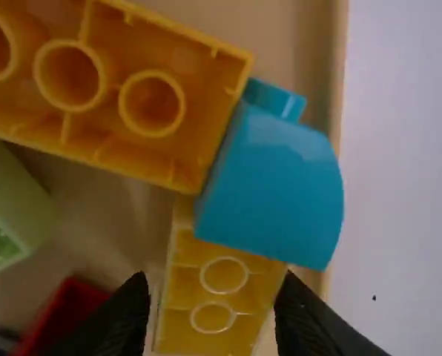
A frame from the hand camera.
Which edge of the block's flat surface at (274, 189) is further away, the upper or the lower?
The lower edge
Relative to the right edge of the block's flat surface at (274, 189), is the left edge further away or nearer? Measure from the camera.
Nearer
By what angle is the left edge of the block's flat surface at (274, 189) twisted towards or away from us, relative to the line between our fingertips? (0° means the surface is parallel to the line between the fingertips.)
4° towards us
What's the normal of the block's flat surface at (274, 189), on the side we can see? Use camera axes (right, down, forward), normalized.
x=0.10, y=0.37, z=-0.92
